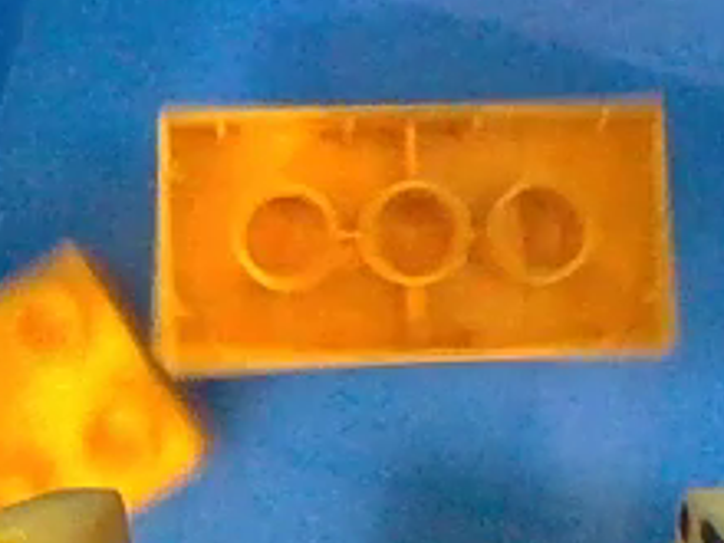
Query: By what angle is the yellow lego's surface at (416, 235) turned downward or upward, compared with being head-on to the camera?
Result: 4° up
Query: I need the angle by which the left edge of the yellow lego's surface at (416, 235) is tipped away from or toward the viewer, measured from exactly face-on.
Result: 3° toward
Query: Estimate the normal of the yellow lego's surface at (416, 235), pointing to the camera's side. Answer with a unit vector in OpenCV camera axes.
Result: [0.01, -0.04, -1.00]
